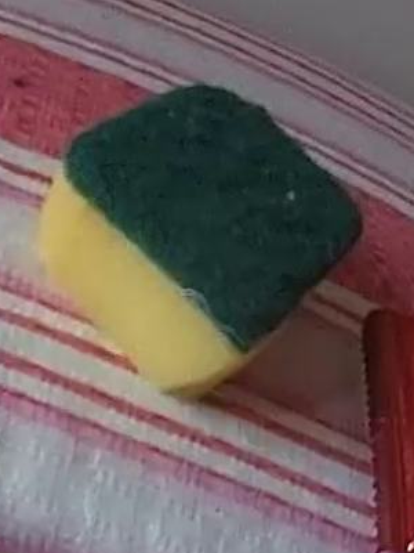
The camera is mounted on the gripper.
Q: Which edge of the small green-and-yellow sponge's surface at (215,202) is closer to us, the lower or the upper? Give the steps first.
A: Normal (right, down, forward): x=0.47, y=-0.63, z=-0.62
Result: lower
